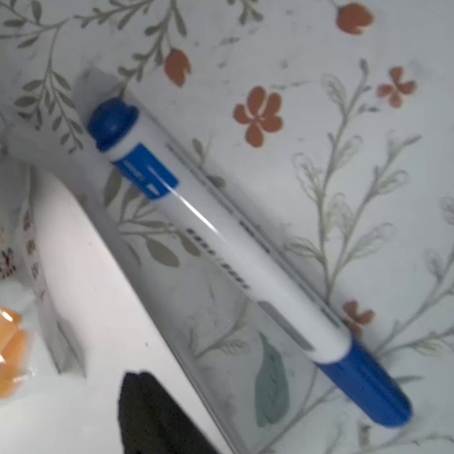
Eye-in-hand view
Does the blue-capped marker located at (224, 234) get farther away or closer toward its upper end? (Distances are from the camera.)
closer
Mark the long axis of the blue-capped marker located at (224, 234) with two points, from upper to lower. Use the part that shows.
(99, 105) and (405, 423)
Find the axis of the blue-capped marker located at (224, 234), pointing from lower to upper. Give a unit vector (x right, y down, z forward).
(-0.55, -0.60, -0.58)
